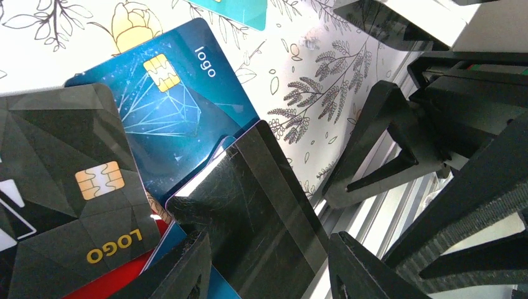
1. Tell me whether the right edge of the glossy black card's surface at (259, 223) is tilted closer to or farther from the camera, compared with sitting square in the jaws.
Farther
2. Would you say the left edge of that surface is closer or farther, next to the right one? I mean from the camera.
Closer
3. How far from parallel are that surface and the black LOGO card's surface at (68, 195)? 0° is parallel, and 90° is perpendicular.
1°
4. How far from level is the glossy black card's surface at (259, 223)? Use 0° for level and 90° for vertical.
1°
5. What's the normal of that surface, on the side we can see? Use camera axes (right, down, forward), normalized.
[0.63, 0.01, -0.78]
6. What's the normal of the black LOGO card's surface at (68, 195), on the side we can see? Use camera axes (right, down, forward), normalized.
[0.64, 0.02, -0.77]
